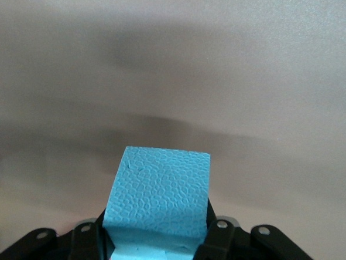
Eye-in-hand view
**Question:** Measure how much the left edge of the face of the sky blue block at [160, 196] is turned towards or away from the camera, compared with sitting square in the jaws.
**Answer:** Towards by 1°

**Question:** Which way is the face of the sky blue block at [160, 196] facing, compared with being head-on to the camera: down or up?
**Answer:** Up

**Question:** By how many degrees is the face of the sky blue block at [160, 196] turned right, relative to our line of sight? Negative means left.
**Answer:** -2

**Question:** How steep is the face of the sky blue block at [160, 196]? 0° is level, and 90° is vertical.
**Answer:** 72°

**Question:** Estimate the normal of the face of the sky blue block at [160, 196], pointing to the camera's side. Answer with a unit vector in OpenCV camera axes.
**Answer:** (0.01, -0.72, -0.69)

